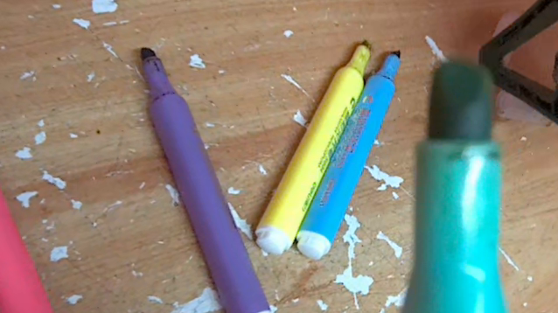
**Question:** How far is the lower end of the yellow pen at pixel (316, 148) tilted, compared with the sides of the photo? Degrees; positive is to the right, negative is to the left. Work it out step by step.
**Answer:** Ends: lower (266, 252); upper (367, 43)
Result: -26

